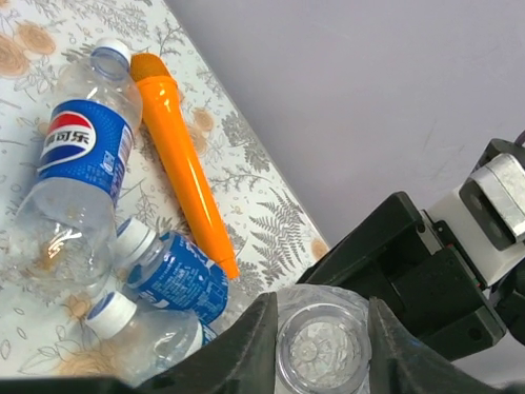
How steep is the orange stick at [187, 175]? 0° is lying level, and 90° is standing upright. 5 degrees
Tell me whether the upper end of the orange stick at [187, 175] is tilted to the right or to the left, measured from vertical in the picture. Left
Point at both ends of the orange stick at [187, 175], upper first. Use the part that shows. [139, 53] and [228, 280]
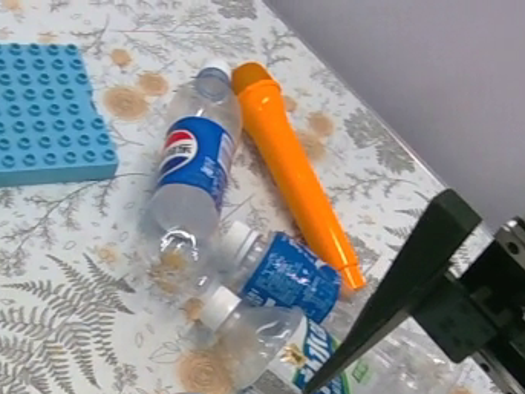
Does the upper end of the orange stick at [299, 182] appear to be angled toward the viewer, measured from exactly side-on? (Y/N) N
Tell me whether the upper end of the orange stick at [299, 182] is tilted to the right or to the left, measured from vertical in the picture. Left
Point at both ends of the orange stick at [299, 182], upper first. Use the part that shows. [240, 66] and [354, 291]
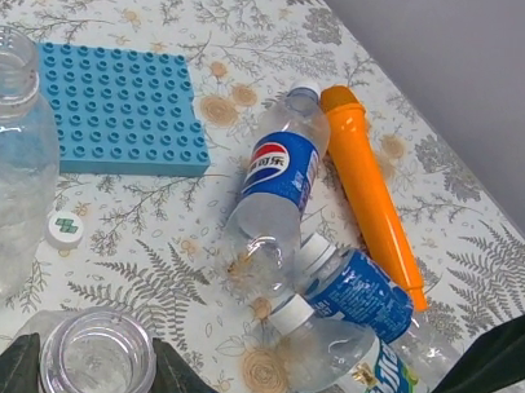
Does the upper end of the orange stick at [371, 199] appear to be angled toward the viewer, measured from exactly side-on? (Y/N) N
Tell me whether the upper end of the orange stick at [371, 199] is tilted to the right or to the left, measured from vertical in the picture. Left
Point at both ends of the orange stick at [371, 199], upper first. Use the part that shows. [328, 88] and [414, 312]
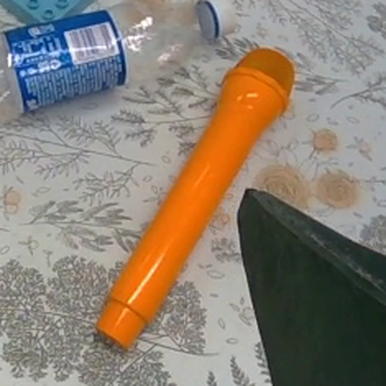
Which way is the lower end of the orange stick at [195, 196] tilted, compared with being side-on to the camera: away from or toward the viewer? Toward
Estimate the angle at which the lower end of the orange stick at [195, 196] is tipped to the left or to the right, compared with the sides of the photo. Left by 30 degrees
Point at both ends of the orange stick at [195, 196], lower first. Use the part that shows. [112, 340] and [277, 52]
